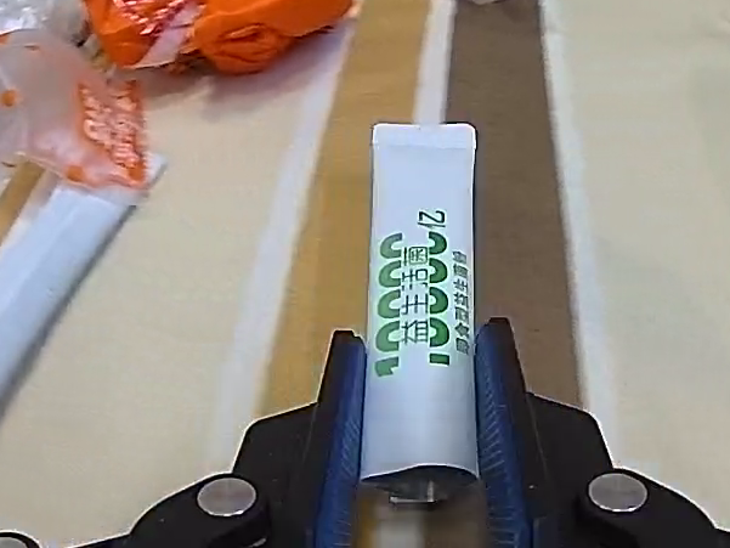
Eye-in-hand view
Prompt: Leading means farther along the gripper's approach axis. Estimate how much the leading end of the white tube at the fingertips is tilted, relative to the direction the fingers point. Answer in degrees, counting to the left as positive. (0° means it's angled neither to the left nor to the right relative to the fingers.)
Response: -1

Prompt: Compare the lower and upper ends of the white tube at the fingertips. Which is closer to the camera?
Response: Lower.

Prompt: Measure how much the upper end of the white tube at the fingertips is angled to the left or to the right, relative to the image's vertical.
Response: Right by 1 degree.

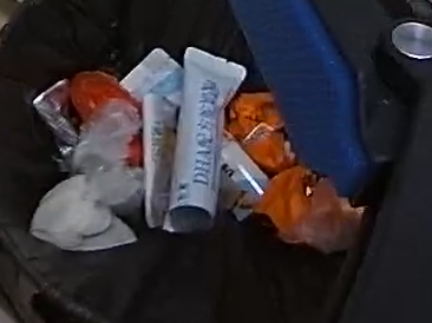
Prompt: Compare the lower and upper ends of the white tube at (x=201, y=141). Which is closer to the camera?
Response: Lower.

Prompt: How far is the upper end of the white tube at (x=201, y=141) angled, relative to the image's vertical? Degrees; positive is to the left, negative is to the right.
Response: -8

